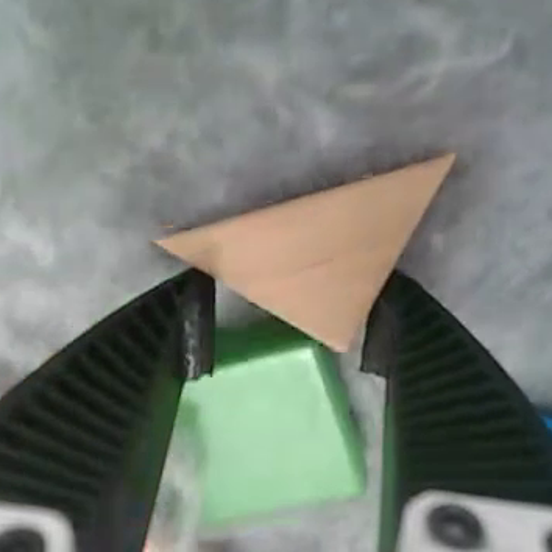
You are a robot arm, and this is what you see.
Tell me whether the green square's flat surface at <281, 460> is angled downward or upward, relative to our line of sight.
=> Downward.
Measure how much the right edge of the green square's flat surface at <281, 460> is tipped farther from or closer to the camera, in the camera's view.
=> 5 degrees closer to the camera.
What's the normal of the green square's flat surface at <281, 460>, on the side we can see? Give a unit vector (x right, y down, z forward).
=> x=-0.06, y=0.55, z=-0.83
